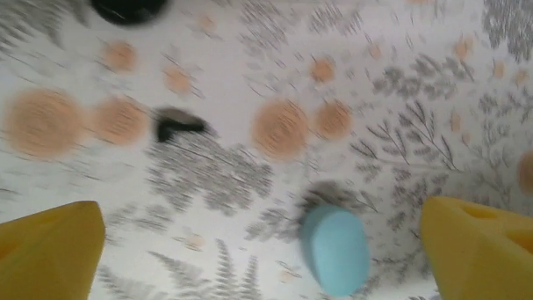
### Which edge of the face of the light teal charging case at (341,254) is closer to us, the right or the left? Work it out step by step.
Normal (right, down, forward): x=0.32, y=0.15, z=-0.94
Result: left

